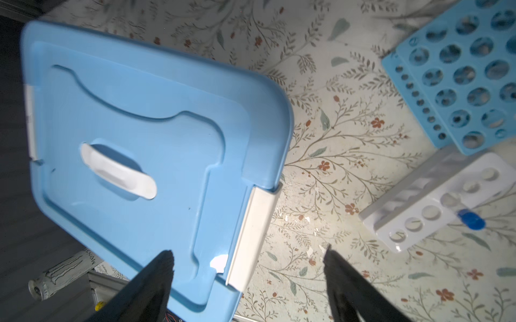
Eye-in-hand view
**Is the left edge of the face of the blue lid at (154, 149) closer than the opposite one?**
No.

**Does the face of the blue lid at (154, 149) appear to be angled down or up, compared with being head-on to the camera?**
Down.

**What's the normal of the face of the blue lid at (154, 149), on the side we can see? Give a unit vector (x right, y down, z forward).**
[-0.31, 0.20, -0.93]

